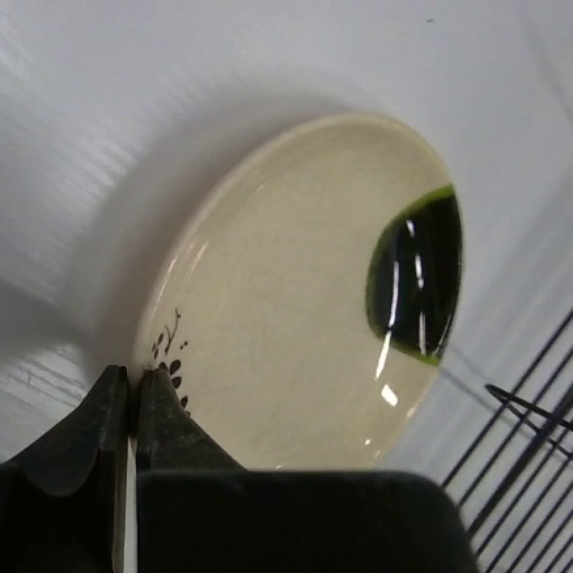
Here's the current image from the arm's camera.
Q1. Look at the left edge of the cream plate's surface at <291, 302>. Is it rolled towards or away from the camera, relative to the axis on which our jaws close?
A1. Towards

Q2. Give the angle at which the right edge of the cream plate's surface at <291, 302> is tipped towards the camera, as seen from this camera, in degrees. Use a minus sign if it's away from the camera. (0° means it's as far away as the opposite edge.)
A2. -39

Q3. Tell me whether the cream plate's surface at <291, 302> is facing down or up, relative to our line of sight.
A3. Down

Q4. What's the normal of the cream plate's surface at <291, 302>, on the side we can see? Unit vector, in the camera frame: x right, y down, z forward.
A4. (0.59, 0.30, -0.75)

